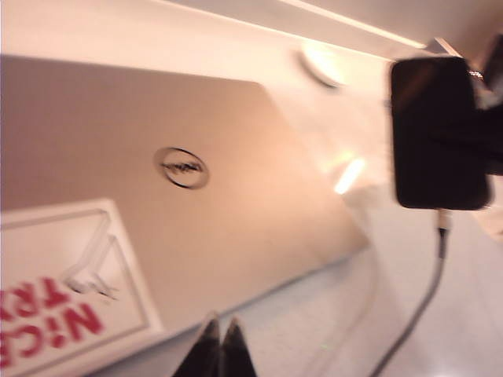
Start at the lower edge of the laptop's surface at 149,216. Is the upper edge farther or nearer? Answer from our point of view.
Farther.
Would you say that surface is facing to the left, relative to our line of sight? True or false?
False.
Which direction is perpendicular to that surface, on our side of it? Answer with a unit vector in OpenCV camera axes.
x=0.49, y=-0.57, z=-0.66
